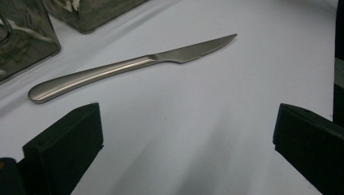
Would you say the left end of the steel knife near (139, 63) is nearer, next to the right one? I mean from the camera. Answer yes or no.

yes

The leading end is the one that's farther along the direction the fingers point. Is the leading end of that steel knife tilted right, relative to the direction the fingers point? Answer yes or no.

yes

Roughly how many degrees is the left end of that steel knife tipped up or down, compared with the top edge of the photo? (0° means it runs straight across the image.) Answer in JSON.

{"direction": "down", "degrees": 14}

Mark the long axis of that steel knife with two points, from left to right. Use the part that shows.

(26, 92) and (237, 39)

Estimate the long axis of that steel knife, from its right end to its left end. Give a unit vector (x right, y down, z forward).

x=-0.88, y=0.31, z=-0.37

